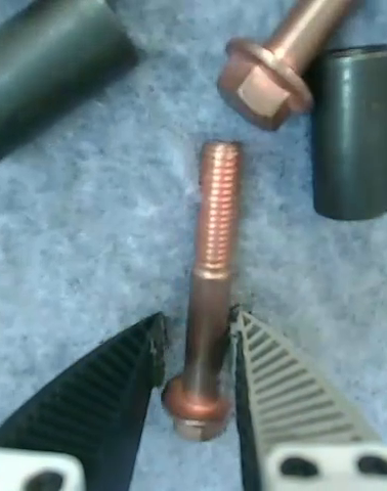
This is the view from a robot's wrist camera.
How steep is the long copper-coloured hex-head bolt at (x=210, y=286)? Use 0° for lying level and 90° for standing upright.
8 degrees.
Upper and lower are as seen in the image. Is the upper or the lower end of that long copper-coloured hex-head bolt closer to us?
Upper.
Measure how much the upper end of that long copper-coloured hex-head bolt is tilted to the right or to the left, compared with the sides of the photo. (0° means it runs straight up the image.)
Right by 7 degrees.
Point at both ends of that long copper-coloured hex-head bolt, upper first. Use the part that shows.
(x=227, y=142) and (x=193, y=439)
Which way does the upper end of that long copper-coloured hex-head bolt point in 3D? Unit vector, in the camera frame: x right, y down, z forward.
[0.10, -0.95, -0.30]
